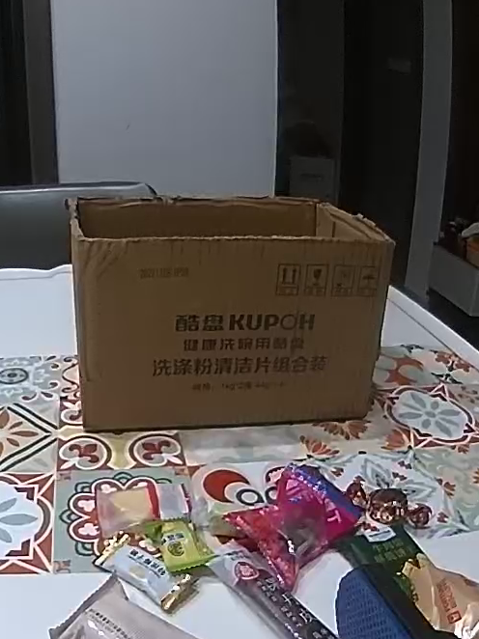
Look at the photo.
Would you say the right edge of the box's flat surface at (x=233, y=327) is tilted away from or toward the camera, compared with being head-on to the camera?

away

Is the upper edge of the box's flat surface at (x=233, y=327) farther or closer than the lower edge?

closer

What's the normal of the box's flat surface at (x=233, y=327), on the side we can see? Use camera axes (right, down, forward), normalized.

(0.24, 0.40, -0.88)

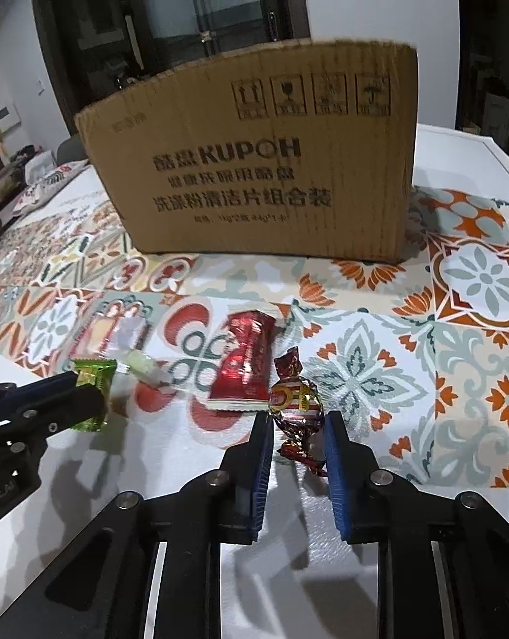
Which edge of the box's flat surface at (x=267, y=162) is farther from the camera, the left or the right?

left

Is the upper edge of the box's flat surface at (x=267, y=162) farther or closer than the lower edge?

closer

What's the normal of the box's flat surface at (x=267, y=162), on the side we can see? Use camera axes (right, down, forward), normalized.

(-0.30, 0.80, -0.52)

